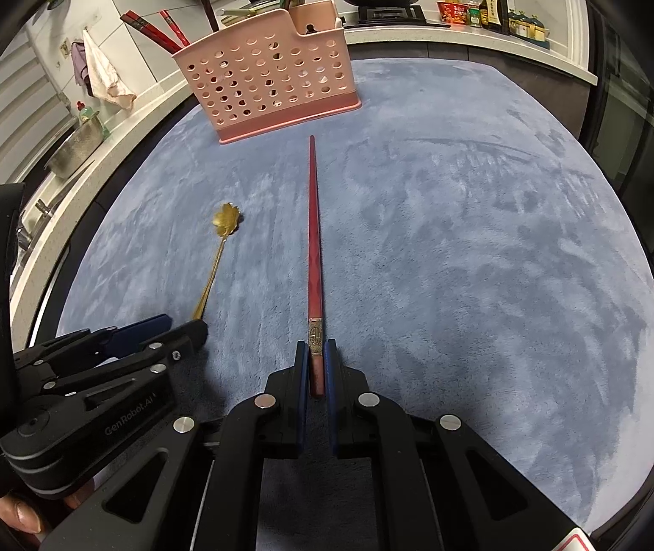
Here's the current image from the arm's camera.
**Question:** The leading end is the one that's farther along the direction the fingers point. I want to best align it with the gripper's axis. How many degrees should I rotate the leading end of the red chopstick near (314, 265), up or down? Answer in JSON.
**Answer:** {"turn": "down", "degrees": 44}

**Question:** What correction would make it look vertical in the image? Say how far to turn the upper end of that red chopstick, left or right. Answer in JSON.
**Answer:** {"turn": "right", "degrees": 1}

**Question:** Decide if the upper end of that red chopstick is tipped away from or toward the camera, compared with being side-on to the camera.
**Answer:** Away

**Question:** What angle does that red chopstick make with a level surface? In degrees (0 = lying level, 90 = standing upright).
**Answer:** 2 degrees

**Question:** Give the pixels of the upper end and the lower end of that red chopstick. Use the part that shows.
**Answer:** (312, 135) and (317, 396)

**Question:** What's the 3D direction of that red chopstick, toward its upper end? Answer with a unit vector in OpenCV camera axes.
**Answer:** [-0.04, -0.84, 0.54]

